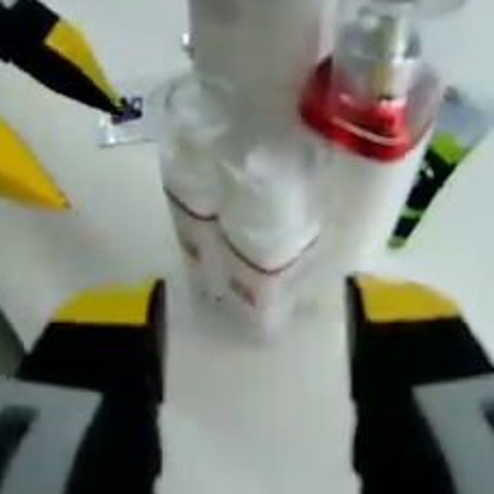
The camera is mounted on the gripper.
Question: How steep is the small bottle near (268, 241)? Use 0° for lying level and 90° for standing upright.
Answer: 83 deg.

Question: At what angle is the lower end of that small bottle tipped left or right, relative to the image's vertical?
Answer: Left by 4 deg.

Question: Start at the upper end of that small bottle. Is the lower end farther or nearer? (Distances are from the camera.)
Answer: Farther.

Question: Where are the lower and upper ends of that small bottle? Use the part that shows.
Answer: (260, 339) and (275, 143)

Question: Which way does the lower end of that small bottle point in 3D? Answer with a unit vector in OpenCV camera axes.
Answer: (-0.01, 0.58, 0.81)

